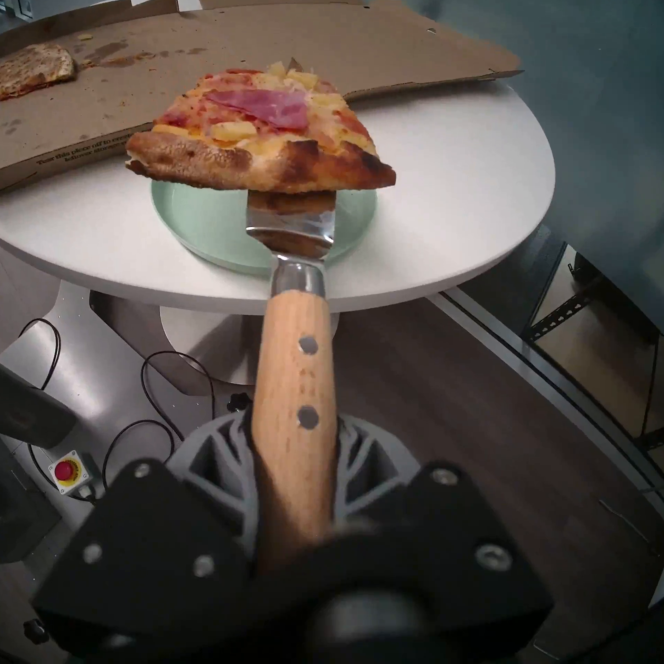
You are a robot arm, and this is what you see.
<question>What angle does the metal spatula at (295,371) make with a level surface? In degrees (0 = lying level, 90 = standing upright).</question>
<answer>7°.</answer>
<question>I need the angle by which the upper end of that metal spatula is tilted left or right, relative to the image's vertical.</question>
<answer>Right by 1°.</answer>
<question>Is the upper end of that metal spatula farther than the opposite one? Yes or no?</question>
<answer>Yes.</answer>
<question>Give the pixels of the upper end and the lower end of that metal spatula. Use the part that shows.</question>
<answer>(297,190) and (293,571)</answer>
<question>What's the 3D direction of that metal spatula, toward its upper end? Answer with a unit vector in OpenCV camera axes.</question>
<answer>x=-0.05, y=-0.83, z=0.55</answer>
